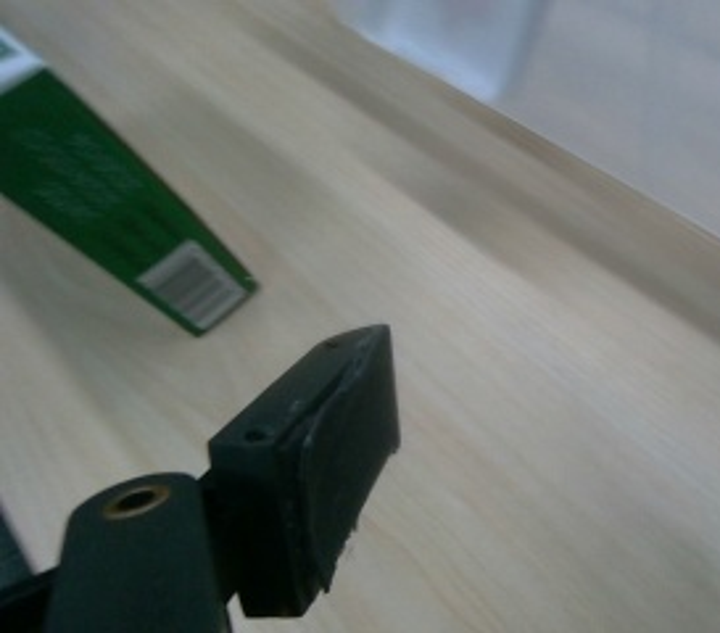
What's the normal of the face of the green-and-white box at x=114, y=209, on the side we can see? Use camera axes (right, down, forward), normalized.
x=0.59, y=0.48, z=-0.65
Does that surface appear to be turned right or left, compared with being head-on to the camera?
right
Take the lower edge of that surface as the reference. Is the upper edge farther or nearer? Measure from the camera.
nearer
